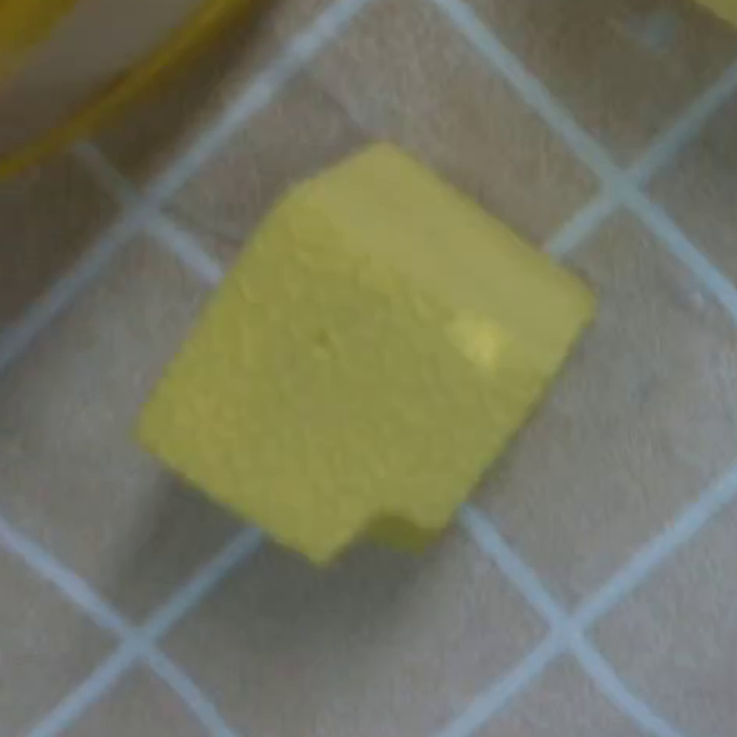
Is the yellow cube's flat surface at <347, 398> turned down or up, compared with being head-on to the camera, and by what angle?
14° down.
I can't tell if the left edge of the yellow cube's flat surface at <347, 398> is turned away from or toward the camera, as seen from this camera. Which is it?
Away.
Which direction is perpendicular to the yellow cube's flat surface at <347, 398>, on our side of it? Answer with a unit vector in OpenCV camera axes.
(-0.33, 0.21, -0.92)
